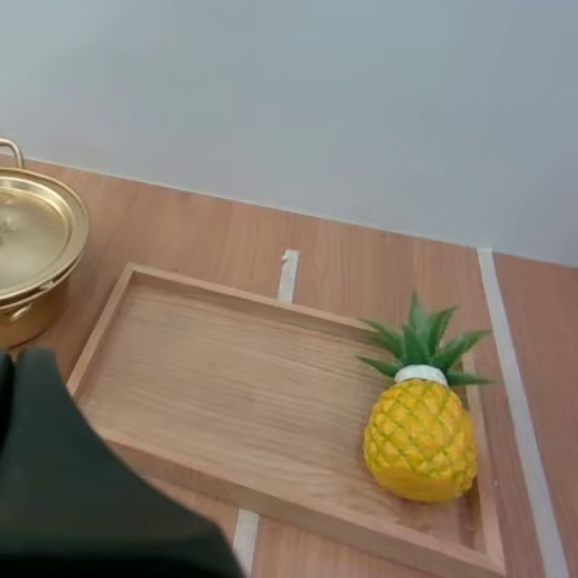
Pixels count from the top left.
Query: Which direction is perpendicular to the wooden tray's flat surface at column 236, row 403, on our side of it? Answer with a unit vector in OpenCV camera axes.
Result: [0.19, -0.70, -0.69]
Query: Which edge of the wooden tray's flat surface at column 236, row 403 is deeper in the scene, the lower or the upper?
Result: The upper edge
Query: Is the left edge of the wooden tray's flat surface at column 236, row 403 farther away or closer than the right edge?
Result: Closer
